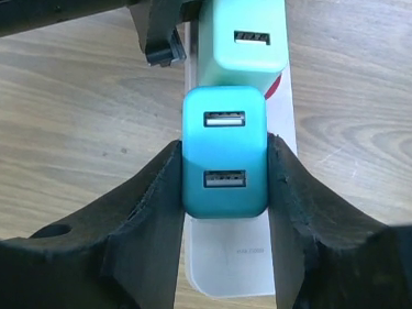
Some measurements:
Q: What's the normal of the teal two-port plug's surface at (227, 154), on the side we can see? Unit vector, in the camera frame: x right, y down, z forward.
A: x=-0.10, y=0.11, z=-0.99
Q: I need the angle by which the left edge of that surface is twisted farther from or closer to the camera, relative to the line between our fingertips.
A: 0°
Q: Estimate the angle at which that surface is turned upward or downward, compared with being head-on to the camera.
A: down by 7°
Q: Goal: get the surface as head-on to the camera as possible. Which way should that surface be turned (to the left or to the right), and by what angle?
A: turn it right by 3°
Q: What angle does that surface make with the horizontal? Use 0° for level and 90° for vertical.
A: 9°
